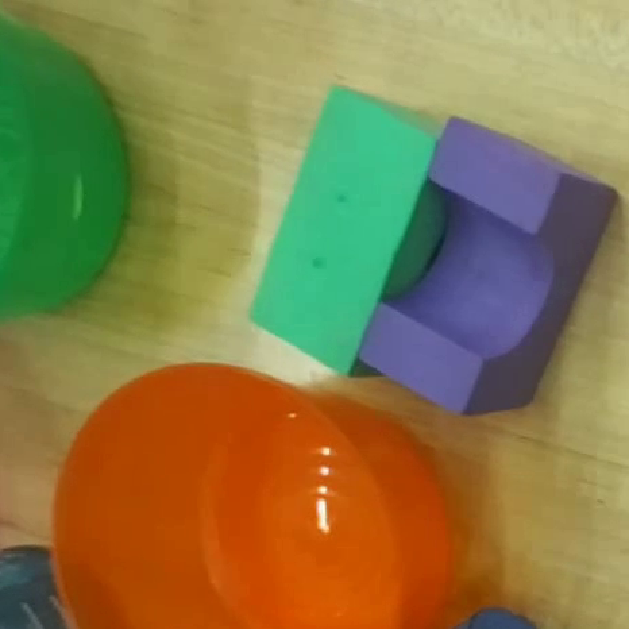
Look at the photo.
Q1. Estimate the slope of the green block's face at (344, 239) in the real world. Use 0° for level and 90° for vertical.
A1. 1 degree

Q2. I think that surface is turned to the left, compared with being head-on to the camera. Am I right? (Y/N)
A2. Y

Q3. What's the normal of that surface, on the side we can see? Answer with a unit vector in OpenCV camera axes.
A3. [-0.62, 0.03, -0.79]

